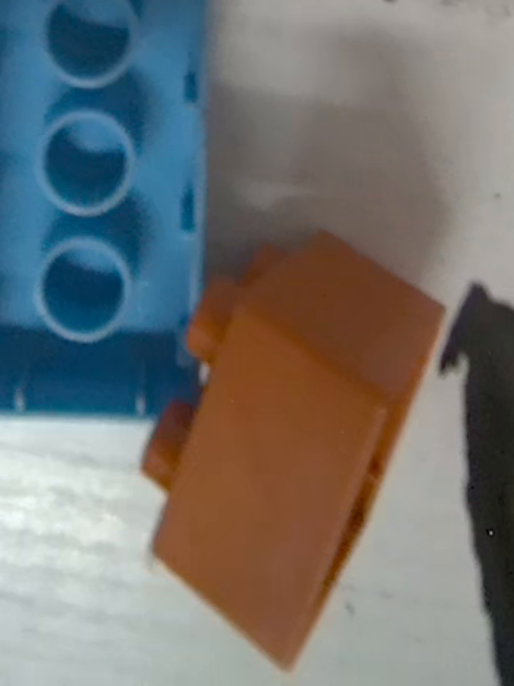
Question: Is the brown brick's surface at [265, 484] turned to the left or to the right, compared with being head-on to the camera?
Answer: Left

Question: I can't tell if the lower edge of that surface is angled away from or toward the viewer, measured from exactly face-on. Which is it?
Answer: Away

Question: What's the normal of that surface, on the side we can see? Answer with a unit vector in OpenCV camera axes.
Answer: (-0.21, 0.41, -0.89)

